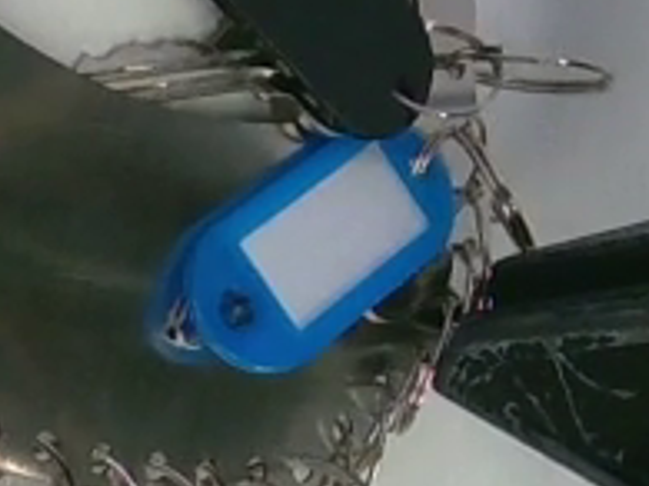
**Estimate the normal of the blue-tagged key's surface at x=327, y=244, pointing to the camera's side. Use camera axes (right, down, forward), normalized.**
(0.60, -0.20, -0.77)

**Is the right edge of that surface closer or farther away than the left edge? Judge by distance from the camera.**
farther away

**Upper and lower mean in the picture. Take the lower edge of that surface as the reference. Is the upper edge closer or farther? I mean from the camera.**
farther

